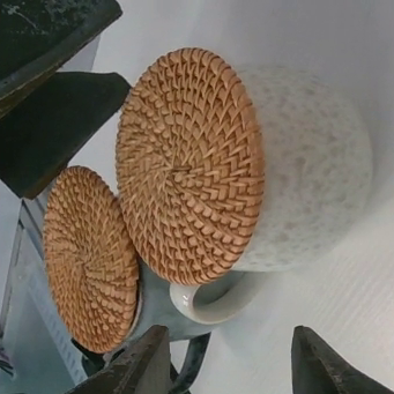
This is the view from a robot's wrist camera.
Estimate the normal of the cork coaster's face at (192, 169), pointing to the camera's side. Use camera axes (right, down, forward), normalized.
[-0.78, 0.03, -0.62]
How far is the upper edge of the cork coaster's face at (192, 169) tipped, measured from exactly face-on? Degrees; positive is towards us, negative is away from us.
0
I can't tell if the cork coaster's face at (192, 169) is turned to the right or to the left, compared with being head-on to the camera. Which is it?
left
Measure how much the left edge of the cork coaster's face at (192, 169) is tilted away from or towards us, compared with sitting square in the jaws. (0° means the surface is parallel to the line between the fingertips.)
away by 47 degrees
